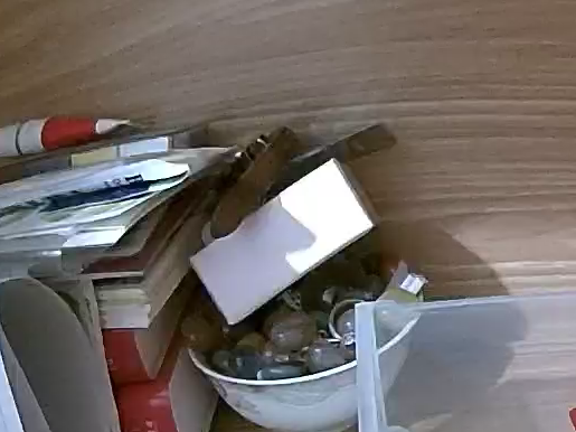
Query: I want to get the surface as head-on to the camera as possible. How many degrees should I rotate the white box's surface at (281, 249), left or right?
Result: turn it 8° right
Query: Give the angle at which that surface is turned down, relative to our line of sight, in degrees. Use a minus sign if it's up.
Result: 7
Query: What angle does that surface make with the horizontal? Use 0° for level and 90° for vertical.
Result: 74°
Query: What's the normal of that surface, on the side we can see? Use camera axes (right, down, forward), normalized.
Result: x=-0.13, y=0.08, z=-0.99
